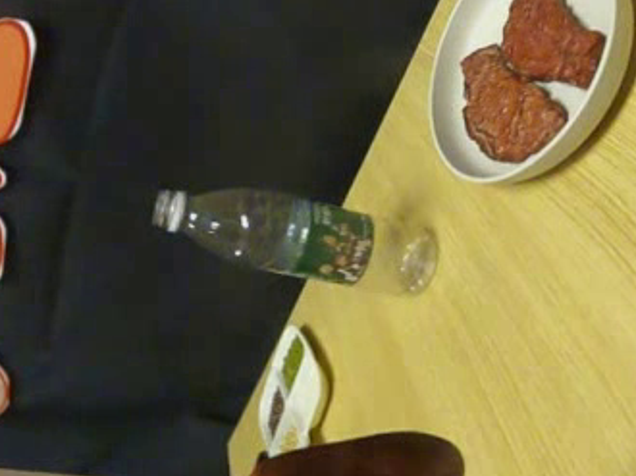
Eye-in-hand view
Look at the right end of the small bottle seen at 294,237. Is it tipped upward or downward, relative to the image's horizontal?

Downward.

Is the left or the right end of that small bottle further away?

The right end.

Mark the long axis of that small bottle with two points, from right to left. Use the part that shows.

434,267 and 153,208

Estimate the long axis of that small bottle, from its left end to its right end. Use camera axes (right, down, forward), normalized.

(0.94, 0.23, 0.24)

